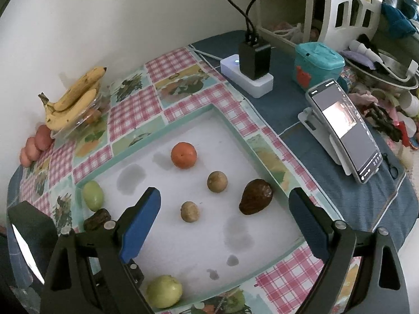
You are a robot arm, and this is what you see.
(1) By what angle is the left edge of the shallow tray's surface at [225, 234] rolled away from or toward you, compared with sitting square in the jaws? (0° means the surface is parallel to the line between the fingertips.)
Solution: away from me by 7°
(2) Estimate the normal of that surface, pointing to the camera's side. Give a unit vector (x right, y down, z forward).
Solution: (-0.19, -0.43, -0.88)
